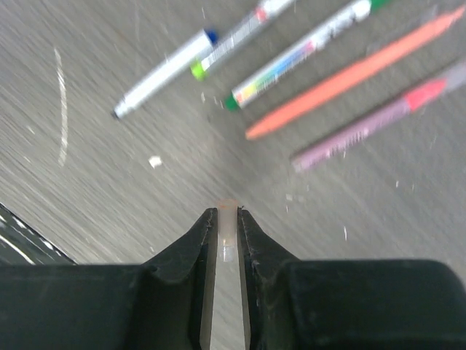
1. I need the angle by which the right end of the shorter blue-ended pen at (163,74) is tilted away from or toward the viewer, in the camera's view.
Toward the viewer by 13°.
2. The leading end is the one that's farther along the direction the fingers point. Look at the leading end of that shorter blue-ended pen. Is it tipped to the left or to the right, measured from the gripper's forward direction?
To the right.
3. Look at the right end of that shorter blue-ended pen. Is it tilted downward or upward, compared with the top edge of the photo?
Upward.
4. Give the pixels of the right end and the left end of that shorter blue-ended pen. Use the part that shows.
(215,33) and (113,115)
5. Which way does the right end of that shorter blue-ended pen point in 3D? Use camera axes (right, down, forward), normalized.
x=0.82, y=-0.53, z=-0.22
